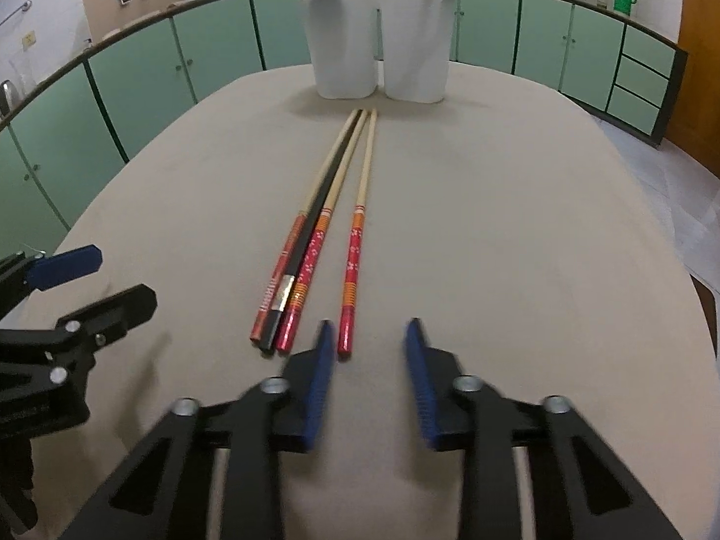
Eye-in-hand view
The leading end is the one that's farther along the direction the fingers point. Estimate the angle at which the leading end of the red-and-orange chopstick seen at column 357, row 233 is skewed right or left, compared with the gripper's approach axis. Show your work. Ends: upper column 374, row 109; lower column 341, row 358
Axis, lower to upper (right, down, forward): (0.09, -0.80, 0.59)
Fingers: (0.03, -0.32, 0.95)
Result: right by 5 deg
